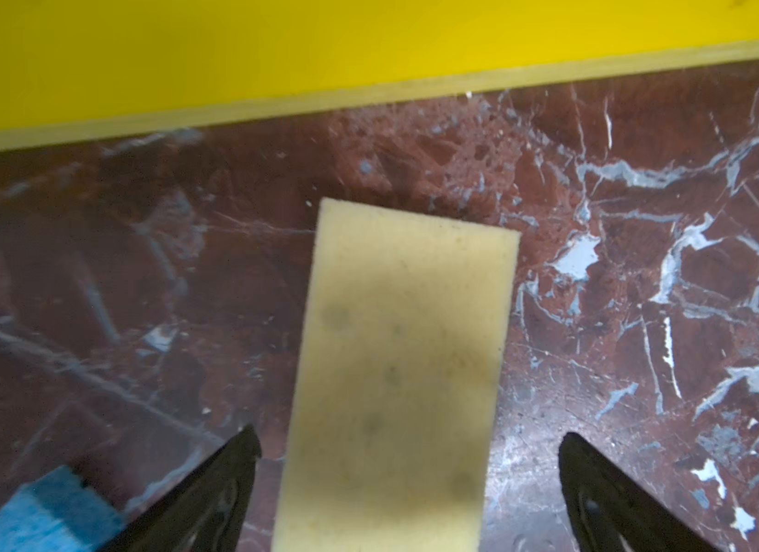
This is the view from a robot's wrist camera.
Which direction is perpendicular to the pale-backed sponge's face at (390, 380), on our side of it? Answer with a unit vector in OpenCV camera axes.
[-0.05, 0.00, -1.00]
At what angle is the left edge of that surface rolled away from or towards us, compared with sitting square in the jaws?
towards by 1 deg
